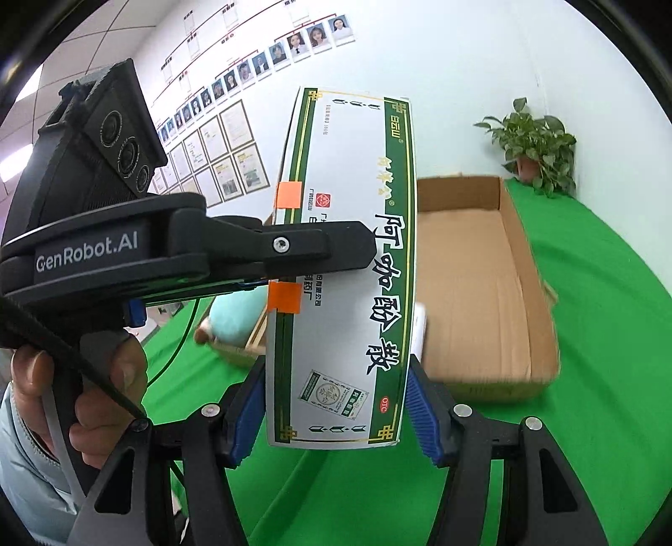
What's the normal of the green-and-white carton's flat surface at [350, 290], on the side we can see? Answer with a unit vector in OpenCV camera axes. x=0.11, y=-0.07, z=-0.99
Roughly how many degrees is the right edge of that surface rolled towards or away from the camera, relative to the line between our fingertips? 7° away from the camera.
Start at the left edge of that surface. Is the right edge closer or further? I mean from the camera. Further.
